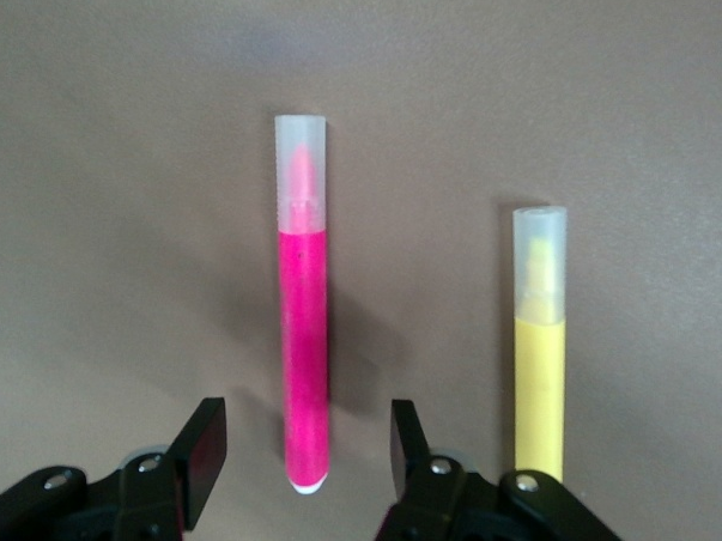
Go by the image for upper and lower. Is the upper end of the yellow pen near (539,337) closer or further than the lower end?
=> Closer
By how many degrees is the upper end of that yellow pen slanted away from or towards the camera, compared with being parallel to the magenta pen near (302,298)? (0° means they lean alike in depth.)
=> Towards the camera by 4 degrees
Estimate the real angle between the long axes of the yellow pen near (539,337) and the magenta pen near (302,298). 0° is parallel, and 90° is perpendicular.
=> 6 degrees
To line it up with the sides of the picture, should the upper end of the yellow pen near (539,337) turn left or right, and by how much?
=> 0 degrees
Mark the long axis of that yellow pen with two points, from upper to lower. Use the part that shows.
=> (538,207) and (539,478)
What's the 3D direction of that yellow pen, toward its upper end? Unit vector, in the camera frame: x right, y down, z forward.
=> [-0.10, -0.96, -0.27]
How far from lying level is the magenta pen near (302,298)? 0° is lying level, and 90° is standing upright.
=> 2 degrees
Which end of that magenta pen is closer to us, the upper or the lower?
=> The upper end
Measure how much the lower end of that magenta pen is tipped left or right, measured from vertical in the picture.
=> Right by 1 degree
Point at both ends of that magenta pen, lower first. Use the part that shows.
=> (307,493) and (299,115)
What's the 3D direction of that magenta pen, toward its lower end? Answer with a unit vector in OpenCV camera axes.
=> [-0.01, 0.97, 0.25]
